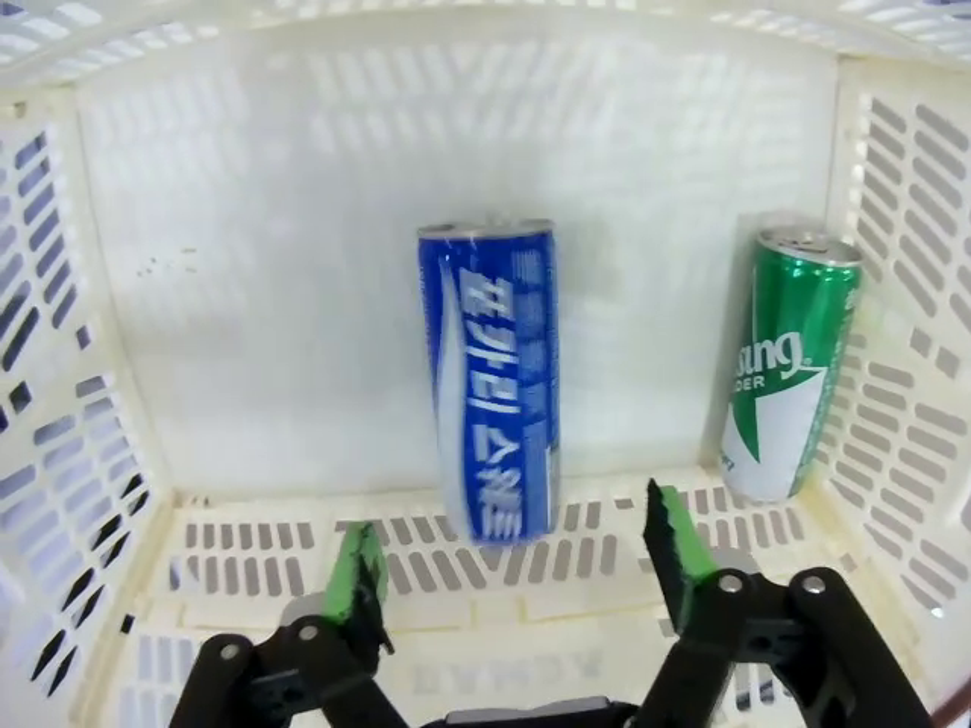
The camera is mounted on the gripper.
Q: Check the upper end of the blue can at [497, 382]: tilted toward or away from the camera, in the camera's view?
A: toward
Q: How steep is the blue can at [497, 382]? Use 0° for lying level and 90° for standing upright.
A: 5 deg
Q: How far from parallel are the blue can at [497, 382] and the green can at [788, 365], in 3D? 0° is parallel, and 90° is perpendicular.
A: 2 deg
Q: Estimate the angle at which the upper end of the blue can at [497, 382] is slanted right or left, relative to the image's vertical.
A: 3 deg left
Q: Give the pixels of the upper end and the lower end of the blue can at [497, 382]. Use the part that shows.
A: [489, 221] and [505, 542]
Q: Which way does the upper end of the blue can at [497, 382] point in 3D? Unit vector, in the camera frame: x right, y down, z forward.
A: x=-0.05, y=-0.91, z=-0.40
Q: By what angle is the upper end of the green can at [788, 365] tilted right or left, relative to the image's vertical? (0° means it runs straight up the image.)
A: 11 deg right
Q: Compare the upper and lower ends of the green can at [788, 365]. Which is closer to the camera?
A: upper
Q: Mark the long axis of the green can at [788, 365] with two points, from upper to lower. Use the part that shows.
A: [808, 228] and [756, 499]
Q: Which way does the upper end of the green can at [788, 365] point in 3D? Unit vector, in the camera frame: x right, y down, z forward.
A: x=-0.06, y=-0.90, z=-0.43
